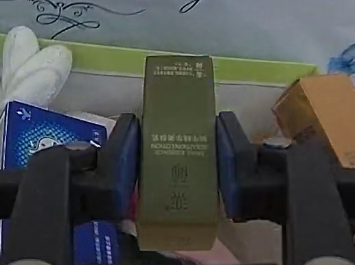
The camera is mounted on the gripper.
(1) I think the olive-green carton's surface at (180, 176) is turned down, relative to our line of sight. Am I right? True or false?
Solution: false
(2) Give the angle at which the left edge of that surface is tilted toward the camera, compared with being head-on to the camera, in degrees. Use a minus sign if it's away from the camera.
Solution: 2
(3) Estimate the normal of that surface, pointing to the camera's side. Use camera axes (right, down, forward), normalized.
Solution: [0.02, -0.53, -0.85]
